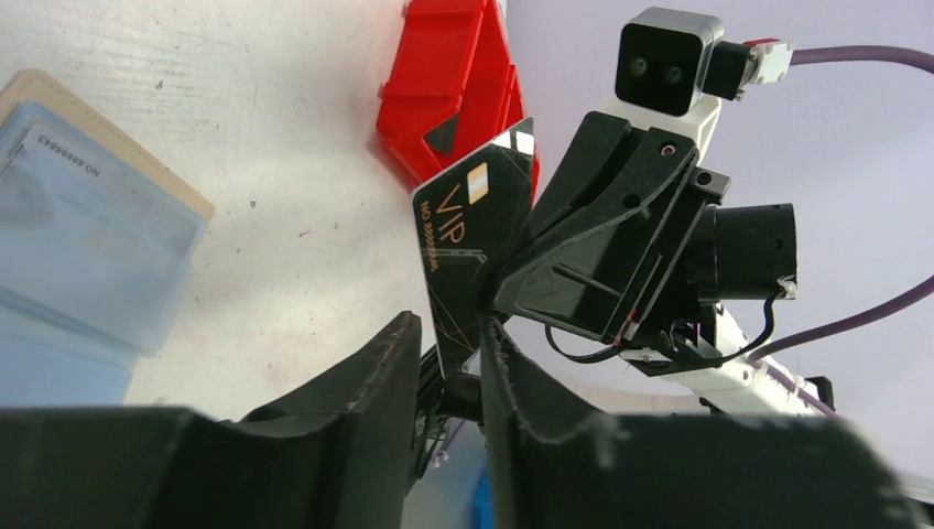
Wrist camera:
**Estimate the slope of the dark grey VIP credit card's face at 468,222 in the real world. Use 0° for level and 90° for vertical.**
37 deg.

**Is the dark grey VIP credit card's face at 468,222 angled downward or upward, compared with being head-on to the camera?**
Downward.

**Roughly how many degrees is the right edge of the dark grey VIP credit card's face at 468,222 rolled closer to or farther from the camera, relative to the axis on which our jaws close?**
Farther from the camera by 34 deg.

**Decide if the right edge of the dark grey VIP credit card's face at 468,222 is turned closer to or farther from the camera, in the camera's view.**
Farther from the camera.

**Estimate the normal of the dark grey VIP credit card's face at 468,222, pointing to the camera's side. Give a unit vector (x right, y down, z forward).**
x=0.56, y=0.41, z=-0.72

